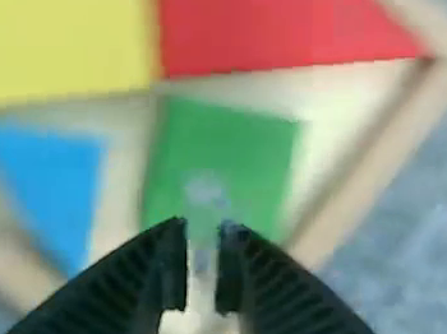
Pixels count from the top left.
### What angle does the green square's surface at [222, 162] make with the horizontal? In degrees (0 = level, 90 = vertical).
2°

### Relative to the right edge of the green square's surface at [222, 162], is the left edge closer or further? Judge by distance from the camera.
closer

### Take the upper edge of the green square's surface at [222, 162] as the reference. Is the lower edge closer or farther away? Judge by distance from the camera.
farther away

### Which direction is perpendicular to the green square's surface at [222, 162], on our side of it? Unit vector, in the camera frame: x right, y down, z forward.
x=0.15, y=0.16, z=-0.97

